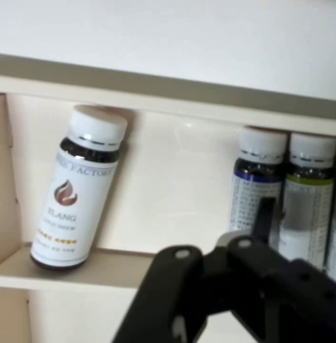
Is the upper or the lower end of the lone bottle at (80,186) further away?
the lower end
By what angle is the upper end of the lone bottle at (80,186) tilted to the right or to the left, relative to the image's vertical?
to the right by 15°
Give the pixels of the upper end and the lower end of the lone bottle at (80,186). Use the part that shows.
(101,109) and (57,268)
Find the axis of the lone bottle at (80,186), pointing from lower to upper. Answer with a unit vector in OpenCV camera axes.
(0.27, -0.92, -0.27)
